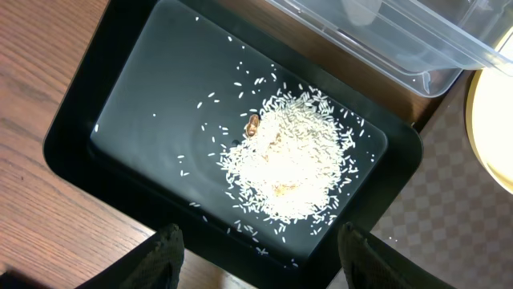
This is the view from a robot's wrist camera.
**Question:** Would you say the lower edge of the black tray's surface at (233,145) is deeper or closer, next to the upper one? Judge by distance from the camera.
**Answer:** deeper

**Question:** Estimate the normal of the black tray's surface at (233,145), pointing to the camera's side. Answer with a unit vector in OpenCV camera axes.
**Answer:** x=-0.03, y=0.17, z=-0.98

